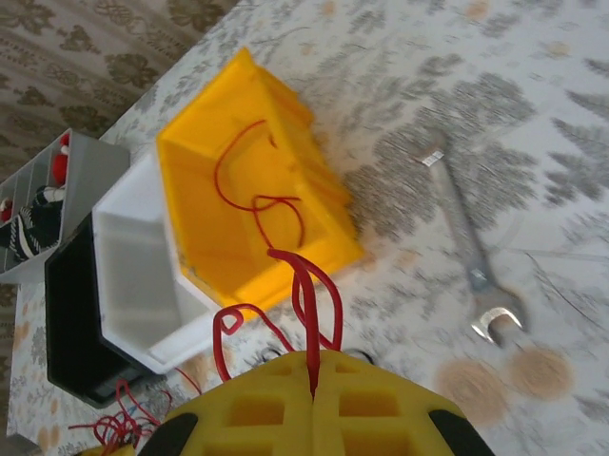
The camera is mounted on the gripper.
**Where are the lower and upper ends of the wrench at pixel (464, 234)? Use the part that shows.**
(507, 343) and (423, 134)

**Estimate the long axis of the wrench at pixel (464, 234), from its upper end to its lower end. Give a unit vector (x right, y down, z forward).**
x=0.21, y=0.90, z=-0.38

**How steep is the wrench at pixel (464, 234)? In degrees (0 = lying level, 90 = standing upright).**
1°

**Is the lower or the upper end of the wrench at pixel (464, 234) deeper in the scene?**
the upper end

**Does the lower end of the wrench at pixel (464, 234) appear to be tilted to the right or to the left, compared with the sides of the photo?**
to the right

